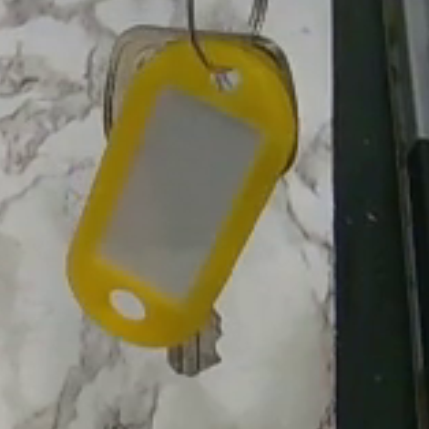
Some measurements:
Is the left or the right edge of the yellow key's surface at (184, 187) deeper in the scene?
the left edge
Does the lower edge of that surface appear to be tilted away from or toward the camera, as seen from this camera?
away from the camera
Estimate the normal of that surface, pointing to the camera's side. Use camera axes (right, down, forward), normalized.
x=-0.30, y=0.38, z=-0.88
